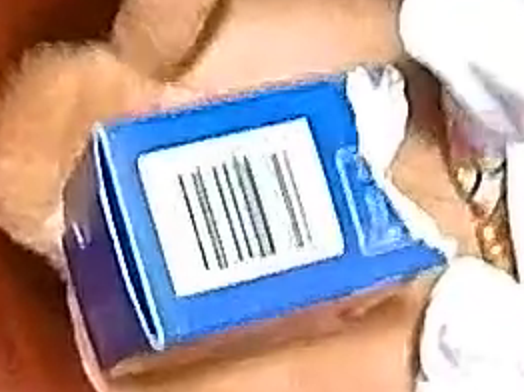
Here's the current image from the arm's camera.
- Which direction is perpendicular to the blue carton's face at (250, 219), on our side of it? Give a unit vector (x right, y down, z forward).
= [0.29, -0.14, -0.95]
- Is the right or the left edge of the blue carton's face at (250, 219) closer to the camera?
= the left edge
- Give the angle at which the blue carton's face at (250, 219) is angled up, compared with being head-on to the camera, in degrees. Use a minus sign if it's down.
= 7
